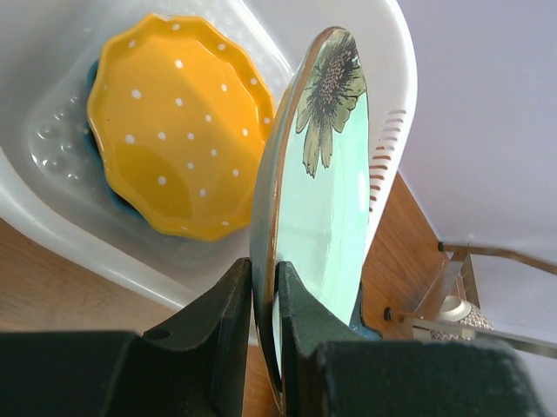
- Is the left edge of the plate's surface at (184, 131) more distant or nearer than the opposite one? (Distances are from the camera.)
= Nearer
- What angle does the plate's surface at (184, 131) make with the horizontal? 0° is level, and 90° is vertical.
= 5 degrees
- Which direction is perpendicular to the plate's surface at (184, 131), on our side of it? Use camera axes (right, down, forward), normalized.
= x=0.75, y=-0.01, z=-0.66
